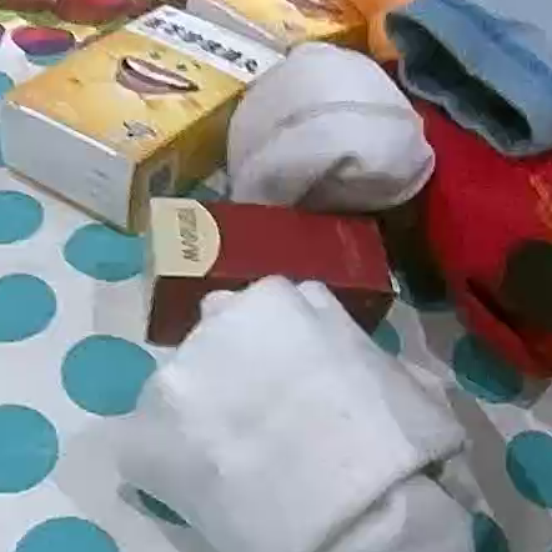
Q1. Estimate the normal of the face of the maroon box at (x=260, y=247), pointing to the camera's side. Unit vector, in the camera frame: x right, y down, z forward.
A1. [0.22, -0.65, -0.73]

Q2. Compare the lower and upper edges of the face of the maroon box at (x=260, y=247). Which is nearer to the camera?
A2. Lower.

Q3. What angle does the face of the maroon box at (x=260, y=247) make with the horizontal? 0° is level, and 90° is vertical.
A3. 1°.

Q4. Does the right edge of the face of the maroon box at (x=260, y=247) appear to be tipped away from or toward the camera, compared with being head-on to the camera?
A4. Away.

